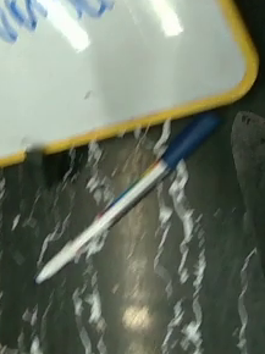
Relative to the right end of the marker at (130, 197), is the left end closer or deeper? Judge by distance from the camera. Deeper.
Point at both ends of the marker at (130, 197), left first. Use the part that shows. (37, 283) and (217, 115)
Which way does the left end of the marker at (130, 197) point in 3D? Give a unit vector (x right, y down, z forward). [-0.69, 0.64, 0.35]
